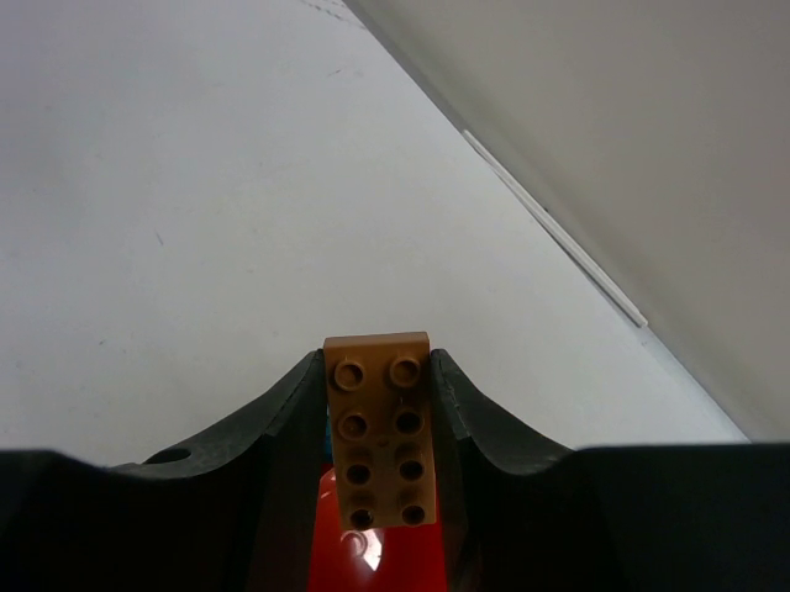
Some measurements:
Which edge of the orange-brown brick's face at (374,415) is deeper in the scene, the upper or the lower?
The lower edge
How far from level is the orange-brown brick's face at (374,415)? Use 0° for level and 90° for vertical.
37 deg
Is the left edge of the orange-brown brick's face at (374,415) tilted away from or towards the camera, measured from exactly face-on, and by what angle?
2 deg towards the camera
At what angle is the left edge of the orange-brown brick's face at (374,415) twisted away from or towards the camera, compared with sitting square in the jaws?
4 deg towards the camera
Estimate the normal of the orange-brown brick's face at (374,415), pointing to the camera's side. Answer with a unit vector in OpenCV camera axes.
x=0.07, y=0.13, z=-0.99
